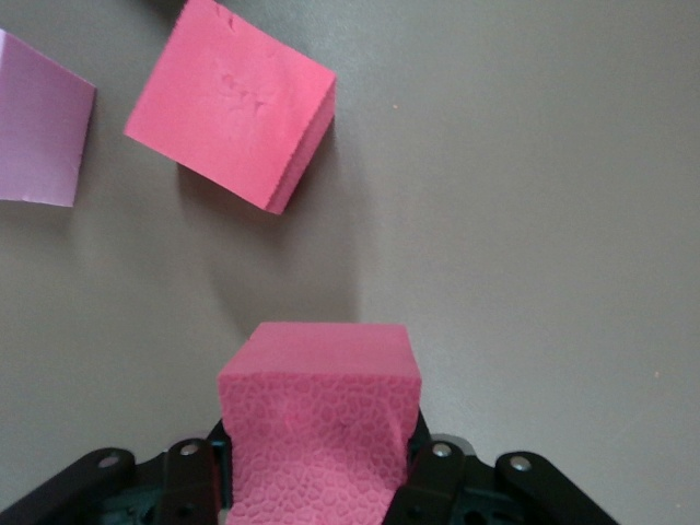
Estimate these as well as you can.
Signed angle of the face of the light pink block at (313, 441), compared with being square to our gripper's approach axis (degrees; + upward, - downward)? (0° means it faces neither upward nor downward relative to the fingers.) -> -1
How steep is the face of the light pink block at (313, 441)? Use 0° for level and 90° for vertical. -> 3 degrees
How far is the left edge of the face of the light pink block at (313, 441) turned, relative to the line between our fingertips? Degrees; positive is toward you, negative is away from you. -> 0
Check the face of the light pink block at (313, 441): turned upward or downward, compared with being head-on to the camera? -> down
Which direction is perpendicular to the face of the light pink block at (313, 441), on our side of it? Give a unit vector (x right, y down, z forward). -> [0.00, 0.10, -0.99]
